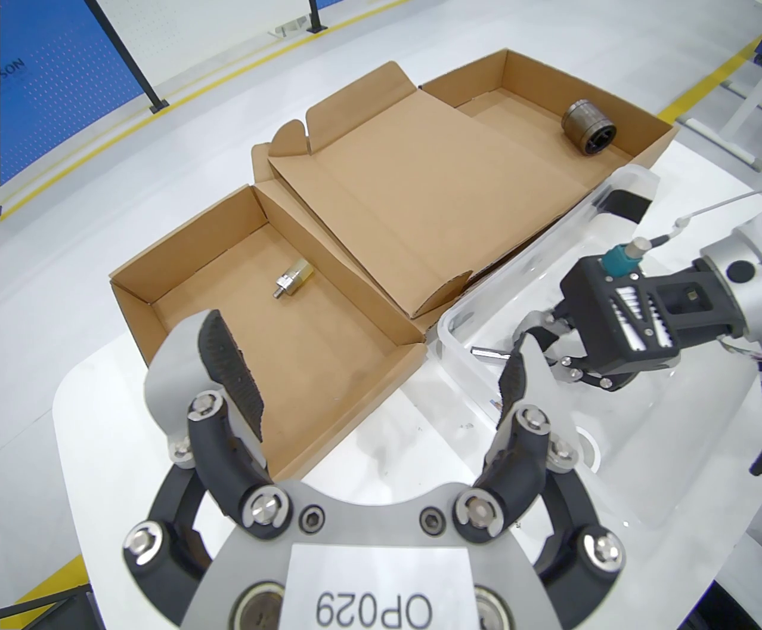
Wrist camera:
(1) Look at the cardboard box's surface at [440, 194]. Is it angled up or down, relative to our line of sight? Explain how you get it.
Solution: Normal (right, down, forward): [-0.11, -0.40, -0.91]
Result: Up.
